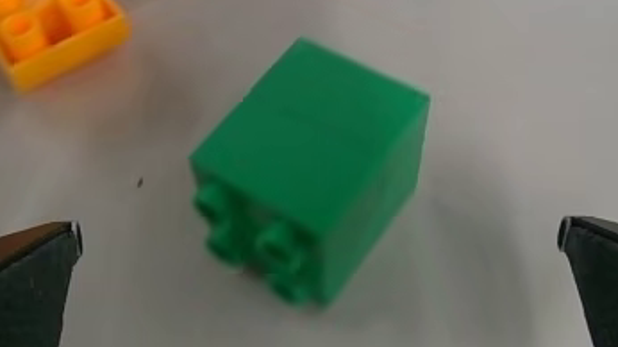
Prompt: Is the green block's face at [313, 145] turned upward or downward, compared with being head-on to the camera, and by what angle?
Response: 36° upward

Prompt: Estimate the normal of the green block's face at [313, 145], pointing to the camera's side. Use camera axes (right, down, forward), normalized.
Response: x=-0.02, y=-0.56, z=-0.83

